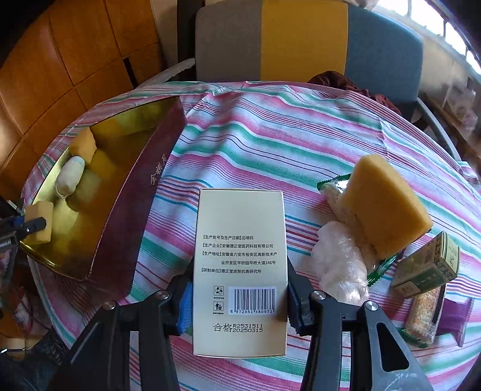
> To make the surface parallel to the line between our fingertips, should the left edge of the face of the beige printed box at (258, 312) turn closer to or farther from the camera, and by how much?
Turn it closer to the camera by 2 degrees
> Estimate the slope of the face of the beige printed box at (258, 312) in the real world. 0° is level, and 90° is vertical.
10 degrees
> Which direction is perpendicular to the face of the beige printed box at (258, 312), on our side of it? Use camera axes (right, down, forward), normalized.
x=-0.02, y=-0.45, z=-0.89
